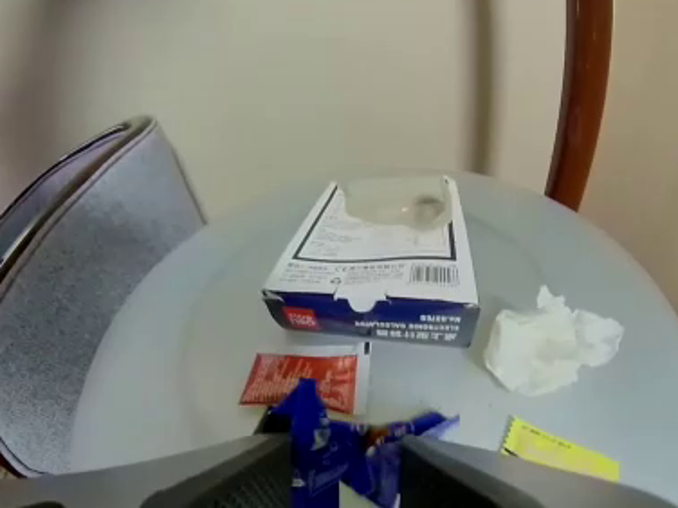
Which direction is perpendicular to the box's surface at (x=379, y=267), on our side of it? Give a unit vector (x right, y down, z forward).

x=-0.19, y=-0.79, z=-0.58

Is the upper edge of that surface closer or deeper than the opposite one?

deeper

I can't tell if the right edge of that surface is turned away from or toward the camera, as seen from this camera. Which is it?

toward

